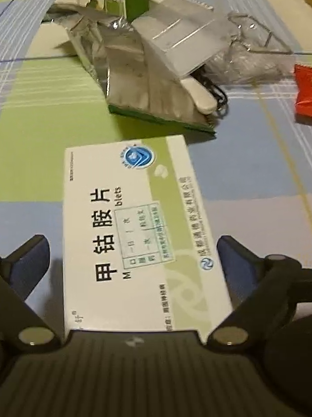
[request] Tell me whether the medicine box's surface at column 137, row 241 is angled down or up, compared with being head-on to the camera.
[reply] Up.
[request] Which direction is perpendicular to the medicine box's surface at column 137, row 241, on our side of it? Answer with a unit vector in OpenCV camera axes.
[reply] (-0.02, -0.56, -0.83)
